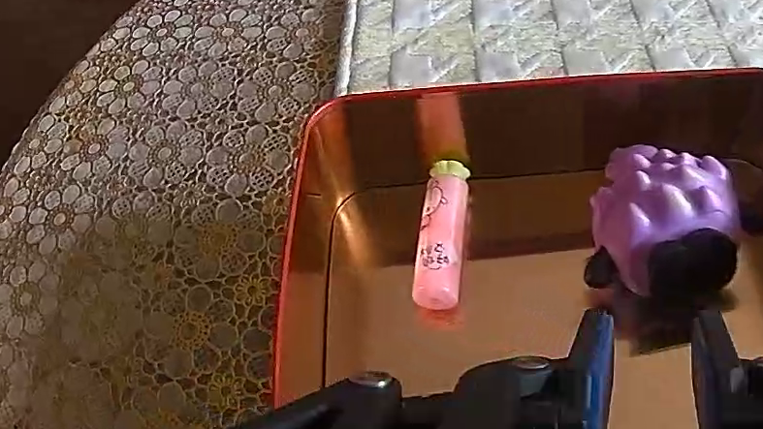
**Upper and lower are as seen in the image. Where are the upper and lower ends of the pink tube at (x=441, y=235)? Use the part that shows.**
(x=449, y=160) and (x=434, y=310)

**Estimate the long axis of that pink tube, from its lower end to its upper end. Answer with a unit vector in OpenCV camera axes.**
x=0.14, y=-0.82, z=0.55

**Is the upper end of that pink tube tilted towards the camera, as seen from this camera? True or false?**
False

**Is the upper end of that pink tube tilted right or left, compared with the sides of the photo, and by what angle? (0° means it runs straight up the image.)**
6° right

